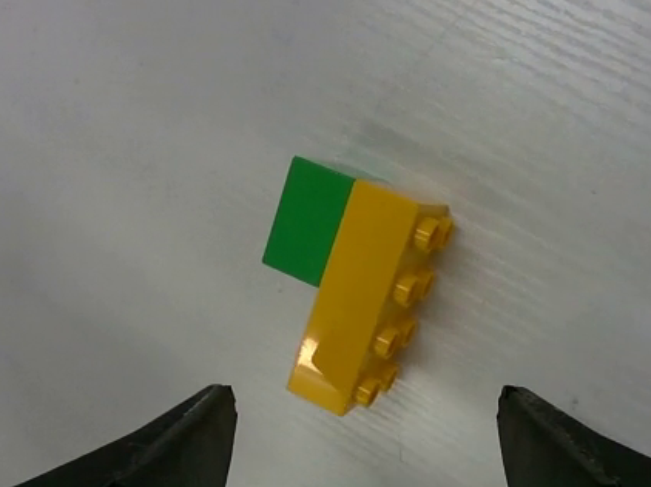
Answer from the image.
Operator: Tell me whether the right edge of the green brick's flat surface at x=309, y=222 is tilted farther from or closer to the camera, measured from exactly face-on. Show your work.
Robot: Normal (right, down, forward): (-0.42, 0.03, -0.91)
Result: closer to the camera
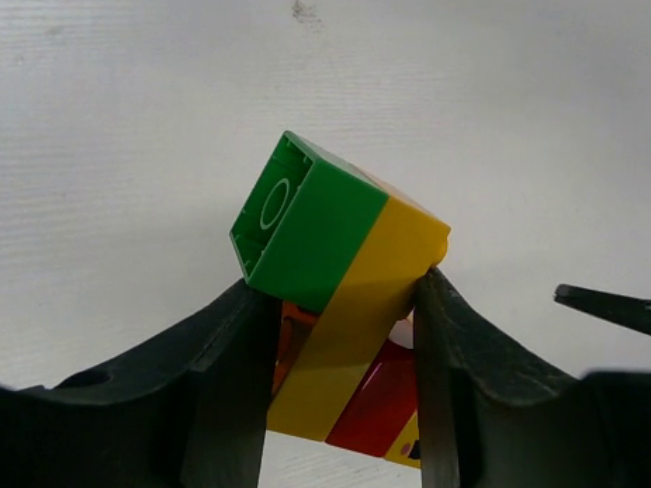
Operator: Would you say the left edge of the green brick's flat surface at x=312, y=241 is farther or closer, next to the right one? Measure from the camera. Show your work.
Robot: Normal (right, down, forward): (0.25, 0.36, -0.90)
Result: closer
